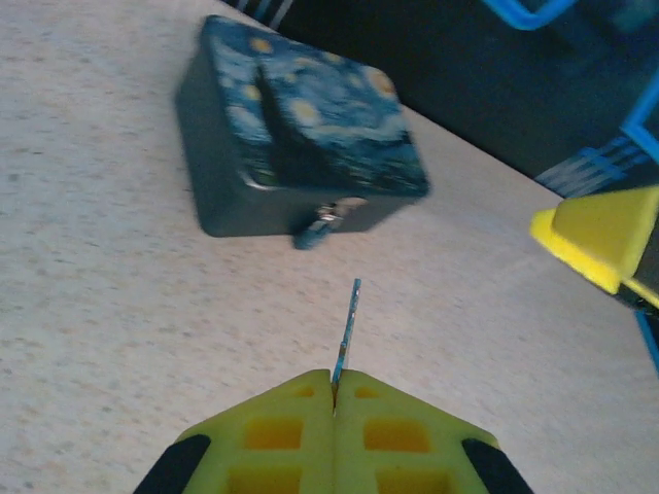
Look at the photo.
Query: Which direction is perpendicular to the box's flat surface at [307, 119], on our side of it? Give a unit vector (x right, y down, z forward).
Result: x=0.57, y=-0.37, z=-0.73
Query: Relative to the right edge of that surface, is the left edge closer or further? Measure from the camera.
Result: Closer
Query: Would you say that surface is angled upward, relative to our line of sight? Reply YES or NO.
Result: YES
